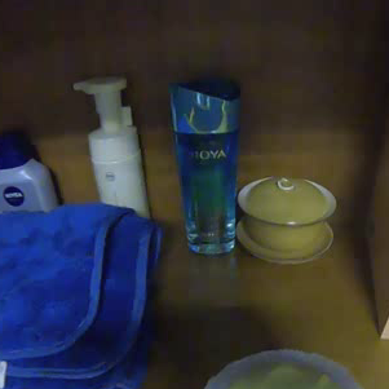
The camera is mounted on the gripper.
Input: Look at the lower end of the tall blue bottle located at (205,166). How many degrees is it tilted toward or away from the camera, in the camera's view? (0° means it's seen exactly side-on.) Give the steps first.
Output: Ends: lower (212,254); upper (202,79)
Axis, upper to lower (right, down, forward): [0.08, 0.84, 0.54]
Result: 31 deg away.
